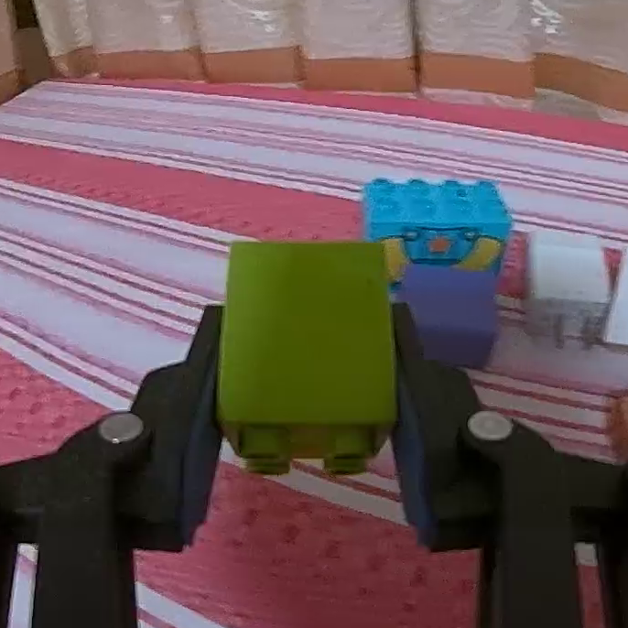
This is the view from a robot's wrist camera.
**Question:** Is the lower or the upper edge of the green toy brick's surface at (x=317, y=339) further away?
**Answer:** The upper edge.

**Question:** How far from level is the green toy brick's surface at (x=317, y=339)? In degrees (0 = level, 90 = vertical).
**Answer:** 21 degrees.

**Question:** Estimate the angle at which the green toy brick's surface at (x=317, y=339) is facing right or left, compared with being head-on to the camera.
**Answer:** Left by 1 degree.

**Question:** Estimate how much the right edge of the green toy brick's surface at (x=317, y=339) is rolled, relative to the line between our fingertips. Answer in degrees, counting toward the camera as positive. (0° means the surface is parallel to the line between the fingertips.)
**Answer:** 3

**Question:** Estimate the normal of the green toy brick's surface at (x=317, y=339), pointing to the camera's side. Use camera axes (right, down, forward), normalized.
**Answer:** (-0.02, -0.43, -0.90)

